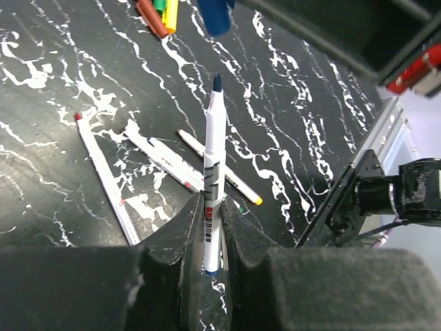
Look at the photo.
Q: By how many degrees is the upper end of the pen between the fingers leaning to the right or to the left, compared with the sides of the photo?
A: Right by 2 degrees
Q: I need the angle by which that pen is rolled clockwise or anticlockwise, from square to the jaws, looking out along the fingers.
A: Clockwise by 2 degrees
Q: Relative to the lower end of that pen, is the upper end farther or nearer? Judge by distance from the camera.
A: Nearer
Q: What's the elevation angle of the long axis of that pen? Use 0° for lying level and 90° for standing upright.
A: 37 degrees
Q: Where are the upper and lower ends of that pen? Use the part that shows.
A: (218, 73) and (210, 276)
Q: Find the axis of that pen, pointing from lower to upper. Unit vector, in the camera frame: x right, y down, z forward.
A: [0.05, -0.81, -0.58]
